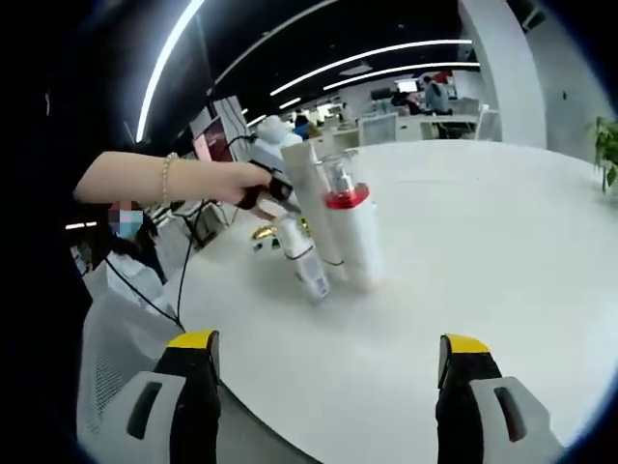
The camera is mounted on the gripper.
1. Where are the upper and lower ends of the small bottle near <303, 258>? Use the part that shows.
<284, 216> and <323, 299>
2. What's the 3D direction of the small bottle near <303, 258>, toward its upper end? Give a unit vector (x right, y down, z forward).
(-0.36, -0.85, -0.39)
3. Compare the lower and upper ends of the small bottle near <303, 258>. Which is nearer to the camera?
The upper end
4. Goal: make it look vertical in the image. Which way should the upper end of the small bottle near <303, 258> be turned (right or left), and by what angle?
Turn it 25° right
